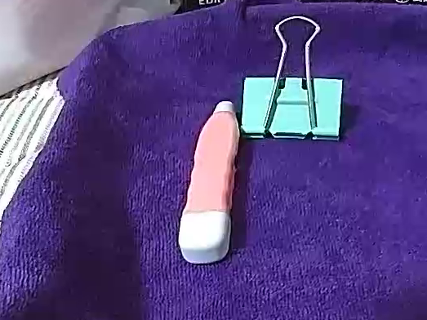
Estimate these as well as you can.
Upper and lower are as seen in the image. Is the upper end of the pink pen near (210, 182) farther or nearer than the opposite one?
farther

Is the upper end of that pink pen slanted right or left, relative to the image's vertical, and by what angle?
right by 8°

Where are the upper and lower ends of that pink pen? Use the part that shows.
(224, 101) and (200, 263)

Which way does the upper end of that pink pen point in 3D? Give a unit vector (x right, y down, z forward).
(0.08, -0.62, 0.78)

